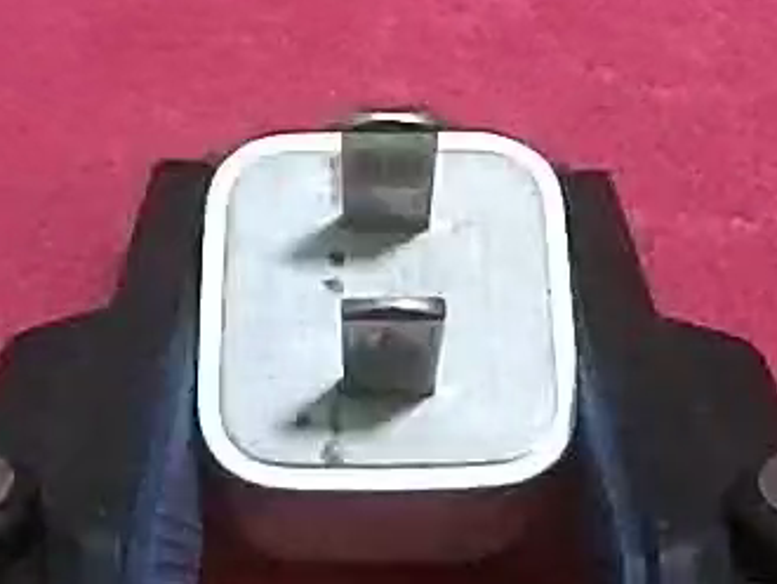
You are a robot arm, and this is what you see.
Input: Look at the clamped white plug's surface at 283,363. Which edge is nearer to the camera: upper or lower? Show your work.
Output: Normal (right, down, forward): [0.02, -0.41, -0.91]
Result: lower
